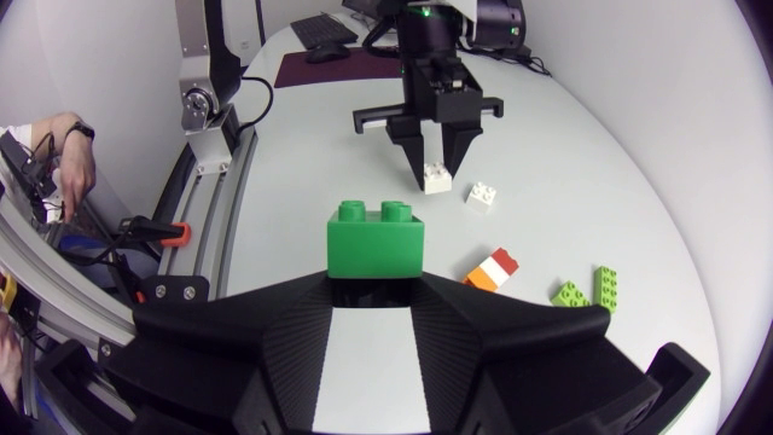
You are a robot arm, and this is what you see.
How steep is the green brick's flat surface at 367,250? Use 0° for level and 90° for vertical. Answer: 40°
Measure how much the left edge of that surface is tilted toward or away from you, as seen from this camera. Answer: 2° toward me
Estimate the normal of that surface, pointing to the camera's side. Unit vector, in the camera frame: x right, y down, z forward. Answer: (0.11, 0.05, -0.99)
